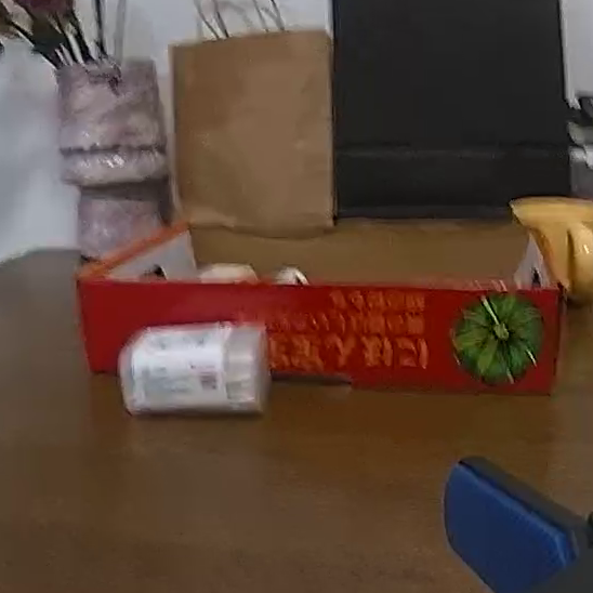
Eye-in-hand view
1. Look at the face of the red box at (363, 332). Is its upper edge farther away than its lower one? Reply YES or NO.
NO
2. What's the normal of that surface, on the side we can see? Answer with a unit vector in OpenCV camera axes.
[-0.20, 0.30, -0.93]
